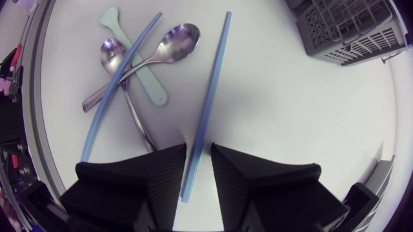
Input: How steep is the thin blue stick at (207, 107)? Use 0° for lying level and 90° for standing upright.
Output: 1°.
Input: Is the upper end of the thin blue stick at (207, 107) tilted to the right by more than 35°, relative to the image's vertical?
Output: No.
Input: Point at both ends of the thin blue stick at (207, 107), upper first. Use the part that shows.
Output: (229, 11) and (183, 202)
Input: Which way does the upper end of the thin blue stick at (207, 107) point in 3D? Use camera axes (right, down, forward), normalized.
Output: (0.24, -0.97, 0.00)
